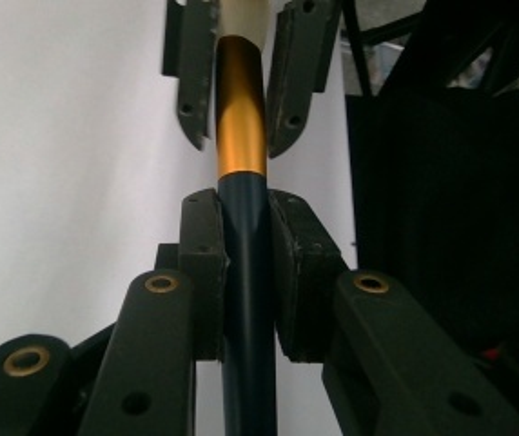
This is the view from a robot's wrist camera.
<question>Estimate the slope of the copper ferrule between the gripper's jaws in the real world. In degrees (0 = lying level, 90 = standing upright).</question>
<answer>11 degrees.</answer>
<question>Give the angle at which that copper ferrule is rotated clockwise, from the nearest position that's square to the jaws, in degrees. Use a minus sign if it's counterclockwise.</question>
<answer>-1</answer>
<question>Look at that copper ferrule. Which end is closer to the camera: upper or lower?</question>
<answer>The lower end.</answer>
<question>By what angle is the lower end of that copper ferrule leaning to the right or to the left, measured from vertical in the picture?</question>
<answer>2 degrees to the right.</answer>
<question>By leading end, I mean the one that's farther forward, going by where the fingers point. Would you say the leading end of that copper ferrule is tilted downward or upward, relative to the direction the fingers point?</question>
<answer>Upward.</answer>
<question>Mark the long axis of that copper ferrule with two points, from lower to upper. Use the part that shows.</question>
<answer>(242, 176) and (237, 35)</answer>
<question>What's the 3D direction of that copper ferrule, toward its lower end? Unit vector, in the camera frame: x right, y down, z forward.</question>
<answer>[0.04, 0.97, -0.22]</answer>
